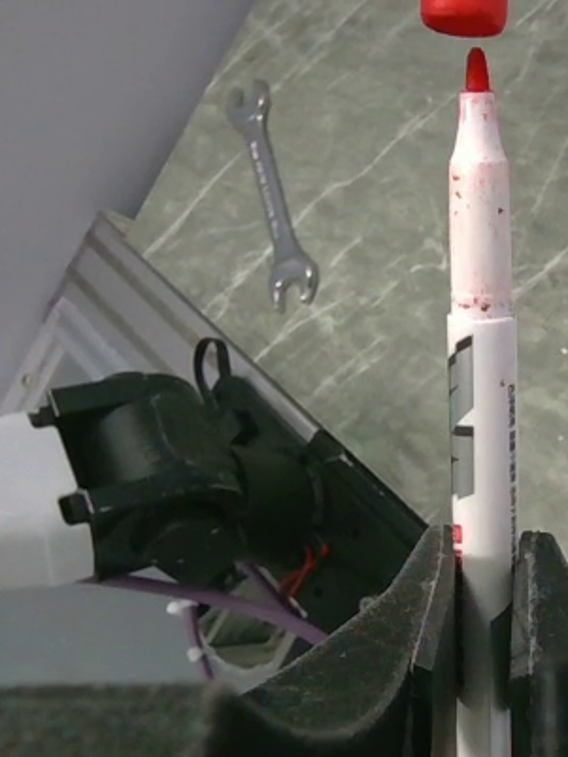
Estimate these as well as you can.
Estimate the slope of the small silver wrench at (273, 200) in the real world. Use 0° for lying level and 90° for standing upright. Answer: 1 deg.
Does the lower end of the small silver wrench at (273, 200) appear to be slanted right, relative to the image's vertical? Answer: Yes.
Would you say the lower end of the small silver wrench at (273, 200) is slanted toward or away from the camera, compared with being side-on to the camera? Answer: Toward the camera.
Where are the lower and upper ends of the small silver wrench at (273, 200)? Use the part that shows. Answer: (303, 307) and (240, 83)
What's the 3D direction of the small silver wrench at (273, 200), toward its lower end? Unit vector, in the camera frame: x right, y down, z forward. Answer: (0.21, 0.86, -0.46)
